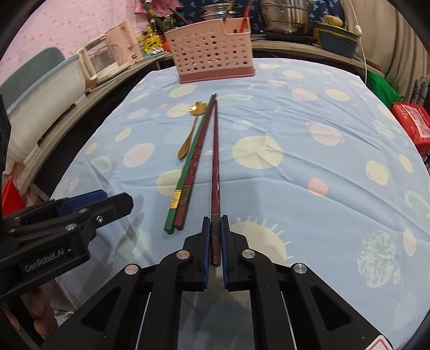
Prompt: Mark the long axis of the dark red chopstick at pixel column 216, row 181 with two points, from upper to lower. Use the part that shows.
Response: column 216, row 94 and column 216, row 267

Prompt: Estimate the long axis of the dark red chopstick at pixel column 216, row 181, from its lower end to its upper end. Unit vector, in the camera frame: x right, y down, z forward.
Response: x=0.00, y=-0.76, z=0.65

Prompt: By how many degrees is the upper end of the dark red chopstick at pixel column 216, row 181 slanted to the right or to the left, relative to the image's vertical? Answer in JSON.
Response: {"direction": "none", "degrees": 0}

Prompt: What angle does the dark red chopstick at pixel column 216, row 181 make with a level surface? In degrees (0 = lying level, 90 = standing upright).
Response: 2°

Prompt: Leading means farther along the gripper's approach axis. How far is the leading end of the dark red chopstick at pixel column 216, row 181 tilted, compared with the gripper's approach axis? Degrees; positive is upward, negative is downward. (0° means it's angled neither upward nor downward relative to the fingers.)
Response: 36

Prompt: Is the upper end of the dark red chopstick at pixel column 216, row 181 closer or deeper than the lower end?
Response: deeper

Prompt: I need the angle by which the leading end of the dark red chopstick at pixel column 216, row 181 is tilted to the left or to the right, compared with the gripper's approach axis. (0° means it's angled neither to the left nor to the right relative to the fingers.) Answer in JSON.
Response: {"direction": "none", "degrees": 0}

